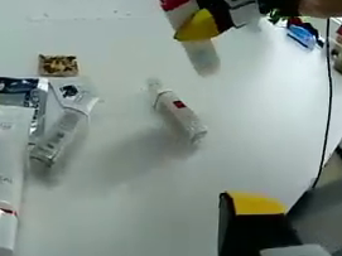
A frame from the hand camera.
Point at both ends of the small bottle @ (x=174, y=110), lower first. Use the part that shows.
(x=201, y=139) and (x=146, y=81)
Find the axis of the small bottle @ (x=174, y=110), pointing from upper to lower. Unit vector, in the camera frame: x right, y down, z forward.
(0.58, 0.66, -0.47)
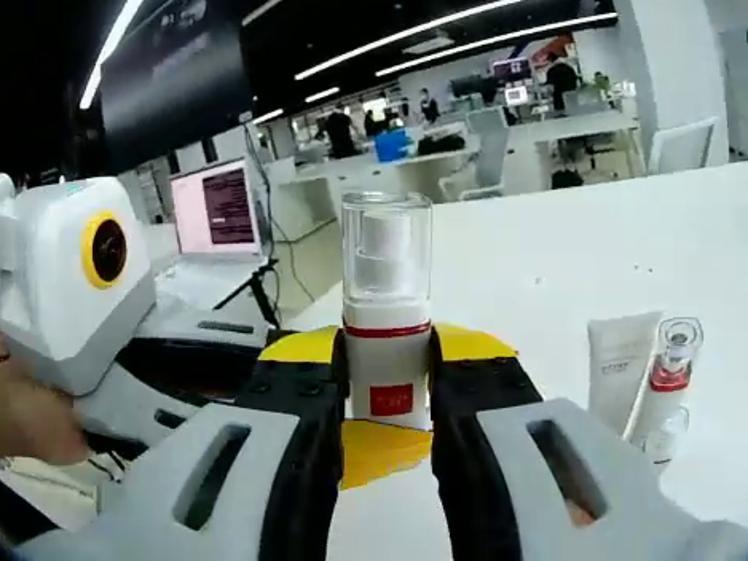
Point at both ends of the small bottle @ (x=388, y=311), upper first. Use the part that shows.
(x=387, y=192) and (x=388, y=429)
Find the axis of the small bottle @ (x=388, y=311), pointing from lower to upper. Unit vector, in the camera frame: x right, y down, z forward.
(-0.01, -0.95, -0.30)
